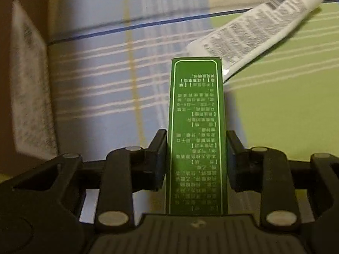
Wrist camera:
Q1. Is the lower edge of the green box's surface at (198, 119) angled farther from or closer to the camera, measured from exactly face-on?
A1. closer

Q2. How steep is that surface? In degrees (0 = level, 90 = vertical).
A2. 3°

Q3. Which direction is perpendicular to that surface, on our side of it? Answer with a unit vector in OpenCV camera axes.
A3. [-0.08, -0.25, -0.96]

